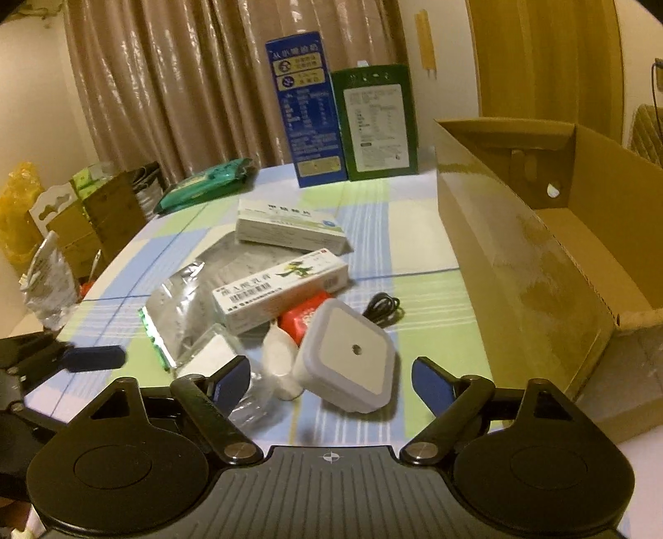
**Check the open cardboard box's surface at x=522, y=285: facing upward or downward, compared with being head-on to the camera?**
downward

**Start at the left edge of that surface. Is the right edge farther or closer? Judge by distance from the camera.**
closer

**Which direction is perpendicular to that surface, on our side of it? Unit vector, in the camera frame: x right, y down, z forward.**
(-0.97, 0.11, 0.21)

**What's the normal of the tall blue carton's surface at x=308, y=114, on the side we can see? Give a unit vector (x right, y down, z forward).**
(-0.03, 0.59, -0.81)

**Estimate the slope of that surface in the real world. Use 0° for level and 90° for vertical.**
89°

